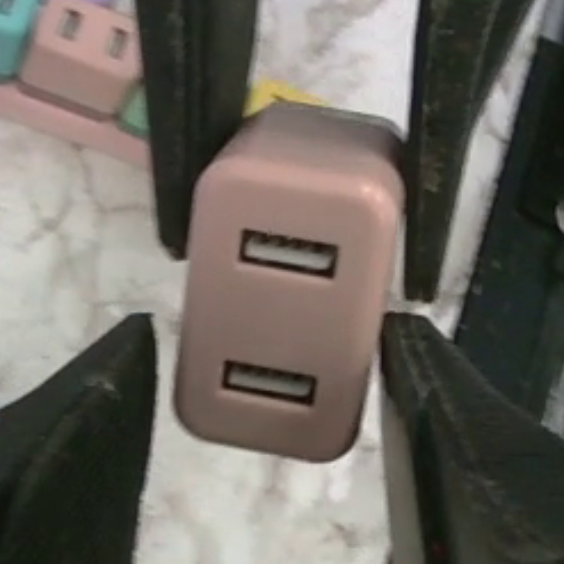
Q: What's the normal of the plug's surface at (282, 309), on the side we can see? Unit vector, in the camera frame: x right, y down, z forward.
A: (-0.12, 0.34, -0.93)
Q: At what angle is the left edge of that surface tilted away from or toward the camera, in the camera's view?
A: 7° away.
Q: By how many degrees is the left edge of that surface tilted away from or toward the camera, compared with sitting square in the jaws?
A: 6° away.
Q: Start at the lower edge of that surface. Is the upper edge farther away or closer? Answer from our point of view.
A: Closer.
